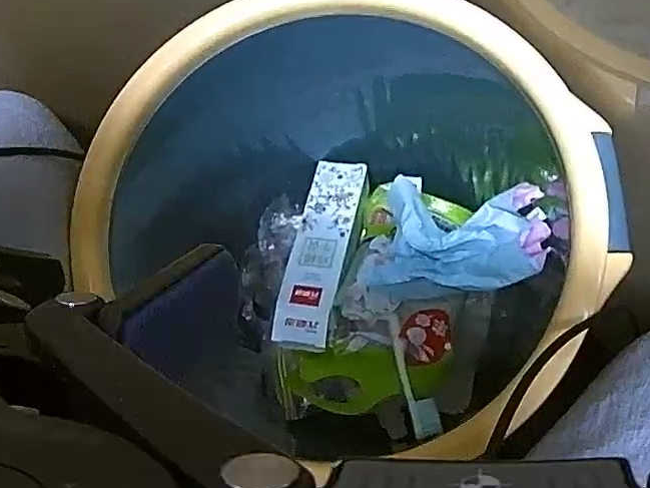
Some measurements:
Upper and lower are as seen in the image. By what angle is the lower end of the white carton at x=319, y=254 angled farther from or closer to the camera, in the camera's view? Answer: closer by 29 deg
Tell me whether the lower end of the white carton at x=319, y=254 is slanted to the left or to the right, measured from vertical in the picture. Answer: left
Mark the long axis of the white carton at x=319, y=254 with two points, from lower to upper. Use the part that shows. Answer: x=292, y=351 and x=347, y=157
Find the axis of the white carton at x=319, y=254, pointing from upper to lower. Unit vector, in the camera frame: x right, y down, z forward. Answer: [-0.24, 0.83, -0.50]
